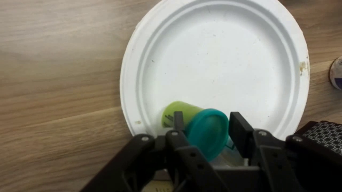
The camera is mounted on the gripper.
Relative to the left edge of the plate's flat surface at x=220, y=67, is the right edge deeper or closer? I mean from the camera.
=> deeper
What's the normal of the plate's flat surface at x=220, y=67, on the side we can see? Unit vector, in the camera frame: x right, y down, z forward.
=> (0.18, 0.11, -0.98)
